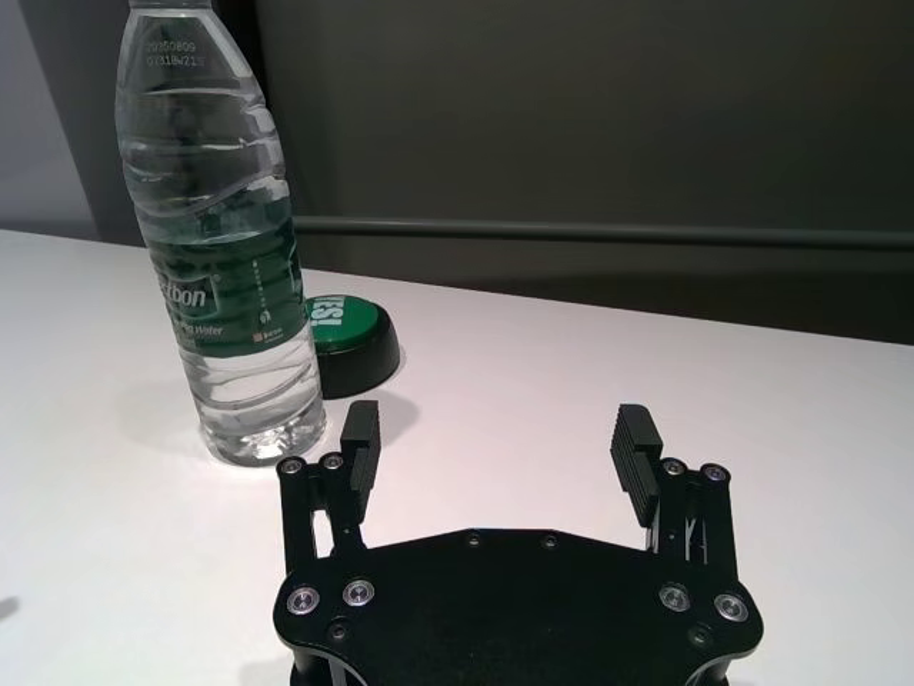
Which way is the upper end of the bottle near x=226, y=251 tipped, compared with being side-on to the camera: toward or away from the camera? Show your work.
Ends: upper x=175, y=0; lower x=270, y=463
Axis, lower to upper (right, down, forward): x=-0.01, y=-0.88, z=-0.47
Result: Toward the camera.
